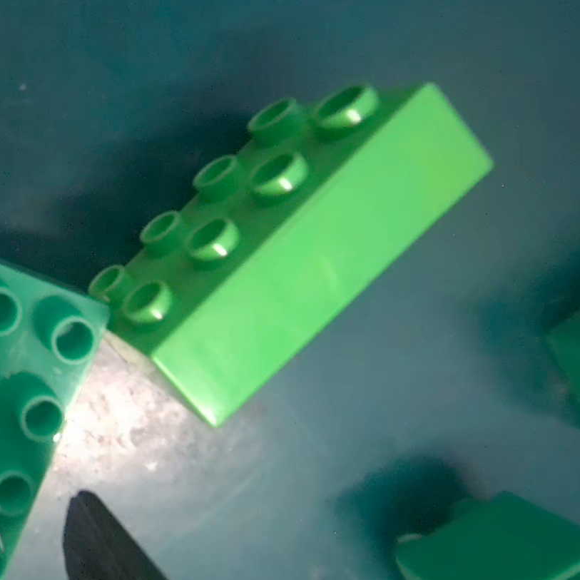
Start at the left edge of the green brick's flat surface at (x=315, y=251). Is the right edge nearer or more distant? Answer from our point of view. more distant
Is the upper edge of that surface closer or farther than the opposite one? closer
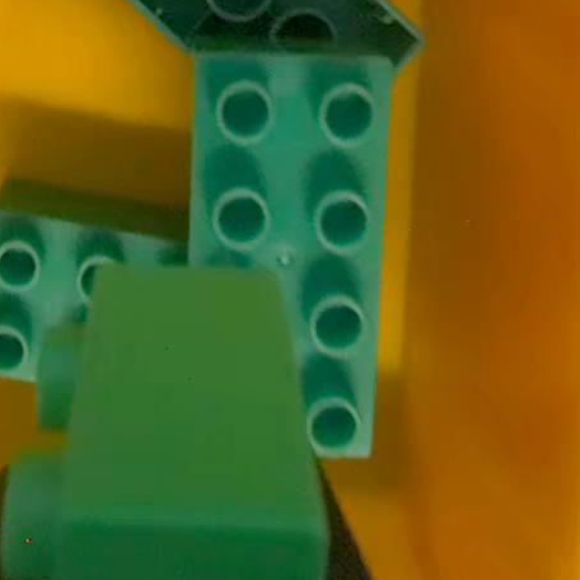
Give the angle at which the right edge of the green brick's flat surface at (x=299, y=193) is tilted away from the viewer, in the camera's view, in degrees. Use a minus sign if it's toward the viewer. 4
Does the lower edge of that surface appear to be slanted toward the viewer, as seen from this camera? no
